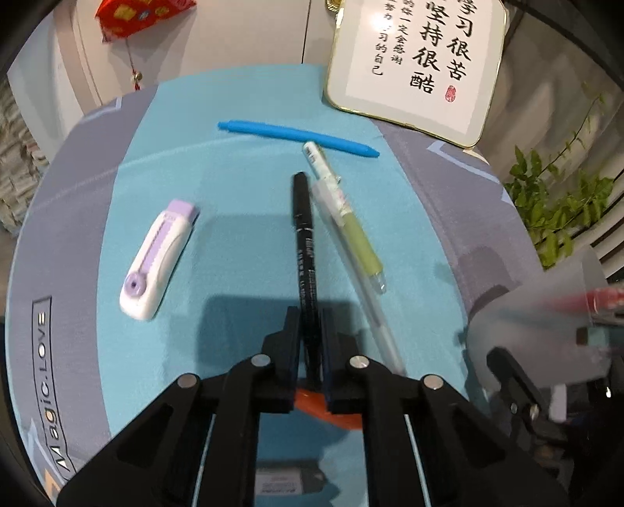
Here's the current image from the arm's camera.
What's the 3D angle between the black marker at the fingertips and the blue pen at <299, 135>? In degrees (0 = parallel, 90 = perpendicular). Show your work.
Ends: upper <300, 172>; lower <315, 387>
Axis, lower to upper (right, down, forward): [-0.07, -0.90, 0.42]
Other ends: right <379, 155>; left <217, 124>
Other axis, left to right: [0.98, 0.21, 0.07]
Result: 77°
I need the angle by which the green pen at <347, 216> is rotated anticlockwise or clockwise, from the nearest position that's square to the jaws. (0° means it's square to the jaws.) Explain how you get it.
Ends: upper <308, 141>; lower <381, 293>
Axis, lower to upper (right, down, forward): [-0.33, -0.87, 0.36]
Fingers: [-0.01, -0.26, 0.97]
Result: 24° anticlockwise
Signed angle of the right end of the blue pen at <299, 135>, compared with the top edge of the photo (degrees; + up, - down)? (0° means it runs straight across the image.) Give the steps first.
Ends: right <379, 155>; left <217, 124>
Result: -11
